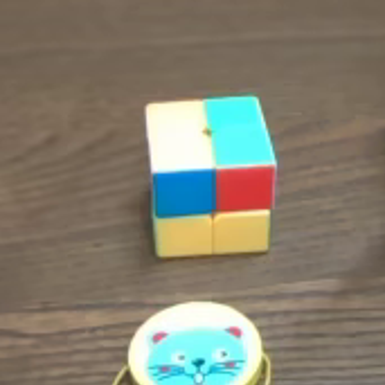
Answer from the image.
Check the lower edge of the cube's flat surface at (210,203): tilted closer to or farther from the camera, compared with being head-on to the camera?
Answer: farther from the camera
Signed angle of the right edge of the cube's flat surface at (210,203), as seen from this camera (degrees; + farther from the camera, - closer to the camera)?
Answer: 6
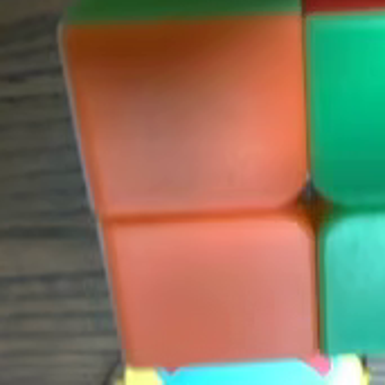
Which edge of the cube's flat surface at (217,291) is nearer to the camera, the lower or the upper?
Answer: the upper edge
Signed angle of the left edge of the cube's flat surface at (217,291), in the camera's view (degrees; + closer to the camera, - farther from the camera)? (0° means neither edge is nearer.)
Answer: -4
